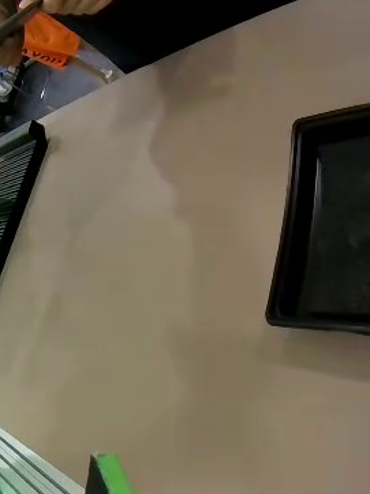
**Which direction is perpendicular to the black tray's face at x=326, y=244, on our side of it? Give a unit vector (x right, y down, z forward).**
[-0.68, -0.41, -0.62]

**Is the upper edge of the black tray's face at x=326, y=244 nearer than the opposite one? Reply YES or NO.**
NO

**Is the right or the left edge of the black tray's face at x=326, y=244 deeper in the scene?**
Left.

